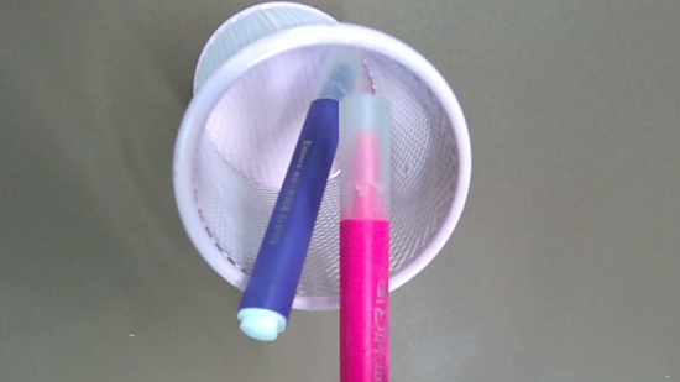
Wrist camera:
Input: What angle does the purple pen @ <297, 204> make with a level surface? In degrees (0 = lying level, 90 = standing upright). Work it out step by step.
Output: Ends: upper <341, 61>; lower <257, 339>
Axis, lower to upper (right, down, forward): (0.19, -0.73, 0.65)
Up: (0.22, 0.38, -0.90)
Result: 55°
